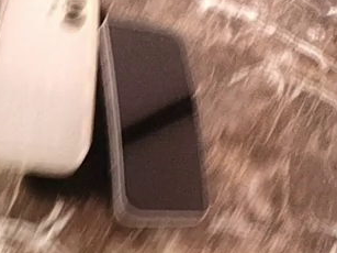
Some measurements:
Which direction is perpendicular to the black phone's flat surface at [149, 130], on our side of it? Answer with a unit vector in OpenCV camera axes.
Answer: x=0.50, y=-0.34, z=-0.80
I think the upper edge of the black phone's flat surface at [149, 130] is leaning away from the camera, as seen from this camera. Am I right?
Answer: yes
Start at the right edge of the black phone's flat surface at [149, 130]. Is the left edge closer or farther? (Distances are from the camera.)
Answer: closer
